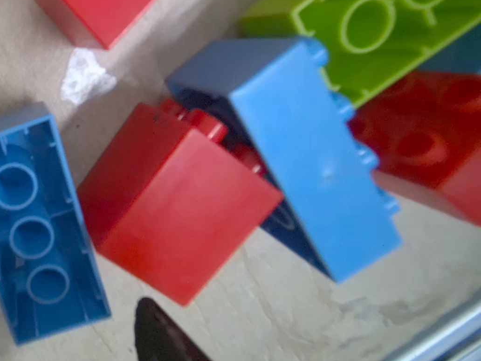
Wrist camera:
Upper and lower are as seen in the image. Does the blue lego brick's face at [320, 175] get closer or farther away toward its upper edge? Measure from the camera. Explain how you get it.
Normal (right, down, forward): x=0.54, y=0.40, z=-0.74
Result: Closer.

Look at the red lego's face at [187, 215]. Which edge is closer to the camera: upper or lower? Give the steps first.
Normal (right, down, forward): x=0.55, y=0.36, z=-0.75
Result: Upper.

